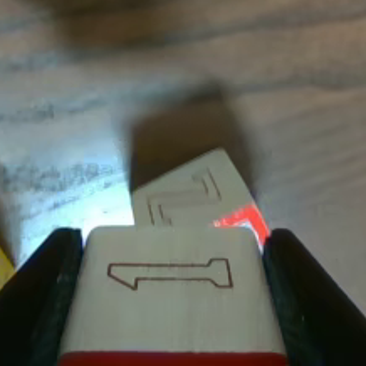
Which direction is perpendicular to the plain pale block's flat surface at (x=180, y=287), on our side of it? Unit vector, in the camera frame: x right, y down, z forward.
x=0.04, y=-0.84, z=-0.54
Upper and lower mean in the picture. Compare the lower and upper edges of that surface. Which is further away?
The upper edge.
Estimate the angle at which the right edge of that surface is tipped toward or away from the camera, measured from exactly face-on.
Away from the camera by 4 deg.
